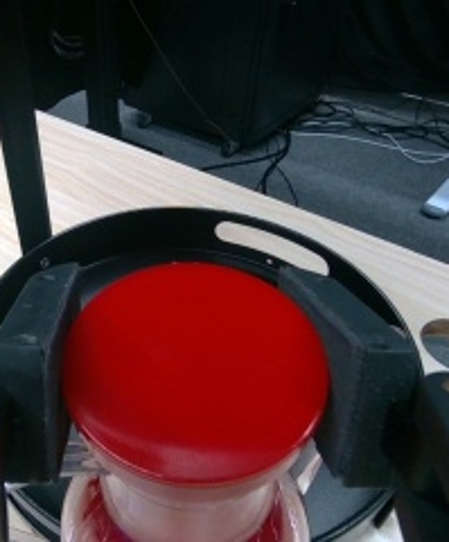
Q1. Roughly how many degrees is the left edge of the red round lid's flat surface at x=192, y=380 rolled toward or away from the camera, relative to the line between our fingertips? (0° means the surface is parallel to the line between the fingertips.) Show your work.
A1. Normal (right, down, forward): [0.12, -0.74, -0.66]
Line between the fingertips: [0.98, 0.01, 0.19]
Result: 0°

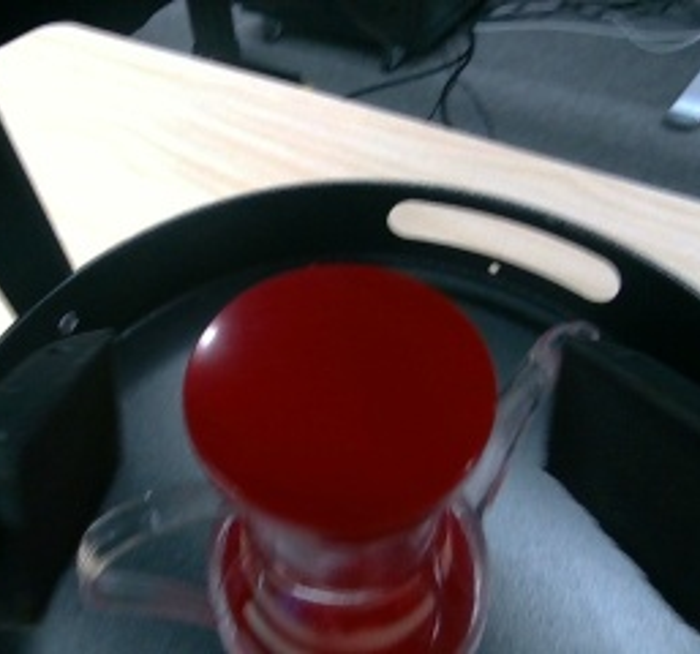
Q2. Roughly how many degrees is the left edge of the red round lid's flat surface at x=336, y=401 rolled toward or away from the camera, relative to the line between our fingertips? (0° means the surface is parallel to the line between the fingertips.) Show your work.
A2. Normal (right, down, forward): [0.00, -0.59, -0.81]
Line between the fingertips: [0.99, 0.01, 0.12]
Result: 6° away

